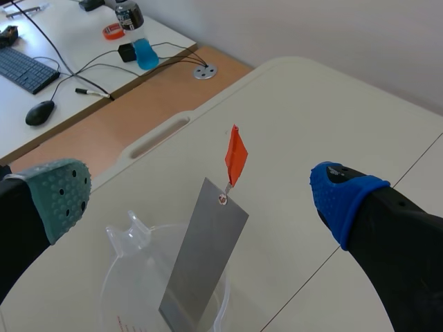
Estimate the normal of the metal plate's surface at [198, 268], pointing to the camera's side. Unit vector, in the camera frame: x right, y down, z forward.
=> x=-0.68, y=0.09, z=-0.73
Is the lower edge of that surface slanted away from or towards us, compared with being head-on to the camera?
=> Away from us
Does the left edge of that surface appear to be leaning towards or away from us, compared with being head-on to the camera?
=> Away from us
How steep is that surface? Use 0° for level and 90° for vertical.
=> 51°
